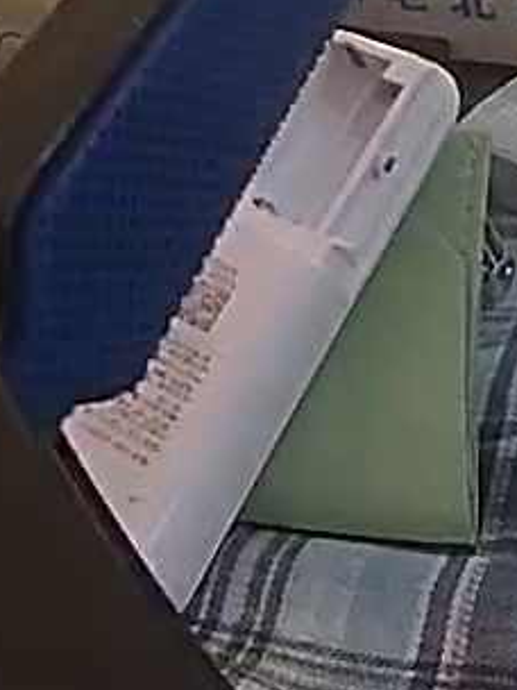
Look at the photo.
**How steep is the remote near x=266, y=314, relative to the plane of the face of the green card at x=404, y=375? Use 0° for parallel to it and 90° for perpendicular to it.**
1 deg

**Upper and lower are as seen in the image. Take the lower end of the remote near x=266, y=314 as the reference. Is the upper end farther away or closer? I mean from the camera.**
Farther away

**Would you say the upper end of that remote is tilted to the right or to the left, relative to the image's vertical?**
Right

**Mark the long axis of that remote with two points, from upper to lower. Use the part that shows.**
x=421, y=58 and x=120, y=565

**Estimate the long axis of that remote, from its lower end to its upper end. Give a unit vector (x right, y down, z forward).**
x=0.48, y=-0.80, z=0.37

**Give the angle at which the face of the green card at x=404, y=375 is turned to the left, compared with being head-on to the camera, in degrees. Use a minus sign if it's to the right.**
5

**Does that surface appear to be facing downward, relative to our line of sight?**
No

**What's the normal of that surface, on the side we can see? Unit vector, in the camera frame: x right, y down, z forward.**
x=-0.14, y=-0.48, z=-0.87

